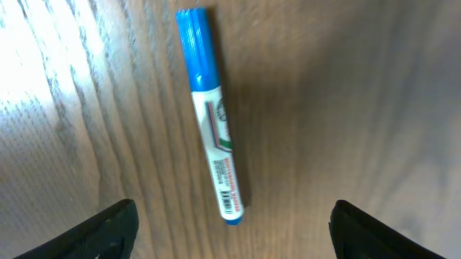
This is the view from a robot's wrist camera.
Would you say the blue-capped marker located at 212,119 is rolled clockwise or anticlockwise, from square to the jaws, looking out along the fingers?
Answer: anticlockwise
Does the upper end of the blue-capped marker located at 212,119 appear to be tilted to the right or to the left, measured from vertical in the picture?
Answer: left
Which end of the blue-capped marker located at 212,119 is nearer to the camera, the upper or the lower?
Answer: upper
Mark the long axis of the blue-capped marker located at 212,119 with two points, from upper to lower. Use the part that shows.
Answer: 189,9 and 234,225
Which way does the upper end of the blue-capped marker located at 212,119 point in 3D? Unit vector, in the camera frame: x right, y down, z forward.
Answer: (-0.16, -0.89, -0.42)
